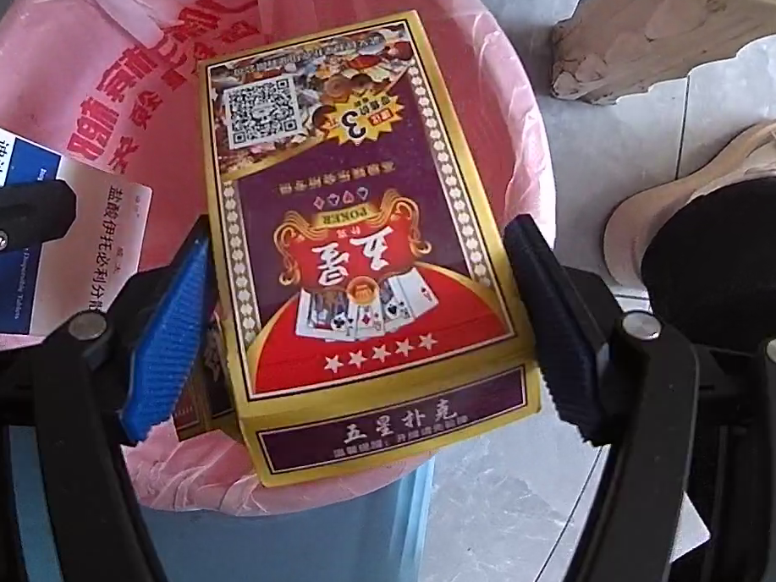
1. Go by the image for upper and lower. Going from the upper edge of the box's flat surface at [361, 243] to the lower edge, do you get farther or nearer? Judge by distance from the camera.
nearer
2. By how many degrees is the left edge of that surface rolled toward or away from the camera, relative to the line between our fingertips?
1° away
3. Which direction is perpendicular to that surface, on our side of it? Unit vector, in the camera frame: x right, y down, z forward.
x=0.02, y=-0.19, z=-0.98
